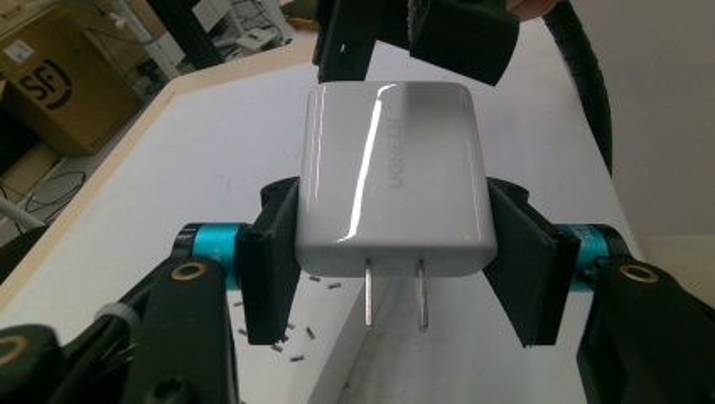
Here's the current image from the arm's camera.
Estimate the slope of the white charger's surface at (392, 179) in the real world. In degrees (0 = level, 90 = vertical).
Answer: 23°
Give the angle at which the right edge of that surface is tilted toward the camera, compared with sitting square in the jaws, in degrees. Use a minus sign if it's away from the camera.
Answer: 1
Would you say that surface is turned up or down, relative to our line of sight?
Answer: up
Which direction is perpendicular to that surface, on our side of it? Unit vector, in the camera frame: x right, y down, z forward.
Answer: [-0.02, -0.44, -0.90]
